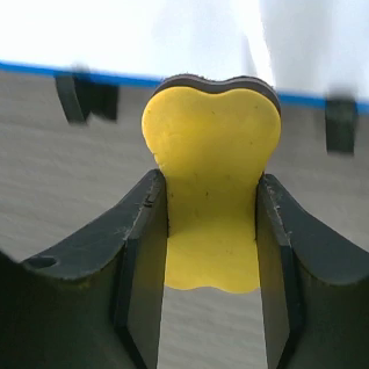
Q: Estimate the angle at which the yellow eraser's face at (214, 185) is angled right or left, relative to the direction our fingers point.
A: Left by 2 degrees.
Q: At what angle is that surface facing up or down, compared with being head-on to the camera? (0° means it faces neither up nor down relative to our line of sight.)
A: Down by 24 degrees.
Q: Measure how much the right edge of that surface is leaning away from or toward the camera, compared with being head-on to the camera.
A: Toward by 3 degrees.
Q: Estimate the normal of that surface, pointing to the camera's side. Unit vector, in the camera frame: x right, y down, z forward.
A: x=-0.11, y=0.41, z=-0.91
